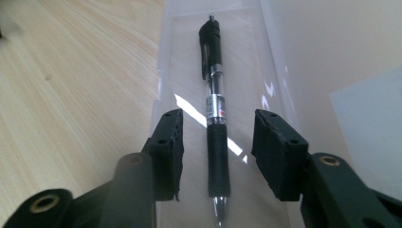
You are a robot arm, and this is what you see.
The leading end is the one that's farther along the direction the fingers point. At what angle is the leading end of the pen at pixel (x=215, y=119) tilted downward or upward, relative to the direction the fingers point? upward by 45 degrees
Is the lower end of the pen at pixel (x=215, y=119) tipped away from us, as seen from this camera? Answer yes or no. no
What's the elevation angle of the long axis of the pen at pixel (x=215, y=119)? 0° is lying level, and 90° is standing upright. 0 degrees
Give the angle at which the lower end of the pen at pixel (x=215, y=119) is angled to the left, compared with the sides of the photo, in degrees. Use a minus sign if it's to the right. -4
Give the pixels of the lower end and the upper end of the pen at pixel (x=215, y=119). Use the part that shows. (x=223, y=226) and (x=207, y=15)
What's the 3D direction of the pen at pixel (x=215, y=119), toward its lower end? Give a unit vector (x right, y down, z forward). x=0.04, y=0.89, z=-0.45
